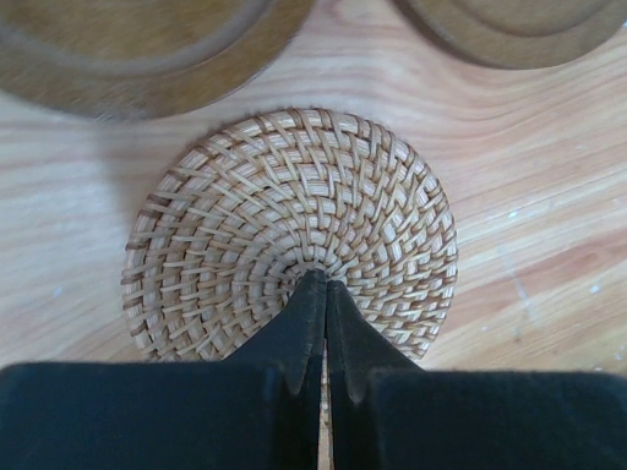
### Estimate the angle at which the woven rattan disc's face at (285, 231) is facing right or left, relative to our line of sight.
Right by 10 degrees.

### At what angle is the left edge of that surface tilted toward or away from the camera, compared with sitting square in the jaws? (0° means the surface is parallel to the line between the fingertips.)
Toward the camera by 15 degrees.

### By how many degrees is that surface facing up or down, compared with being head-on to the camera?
Down by 14 degrees.

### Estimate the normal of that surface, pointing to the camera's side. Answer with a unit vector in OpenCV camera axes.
(0.22, 0.25, -0.94)

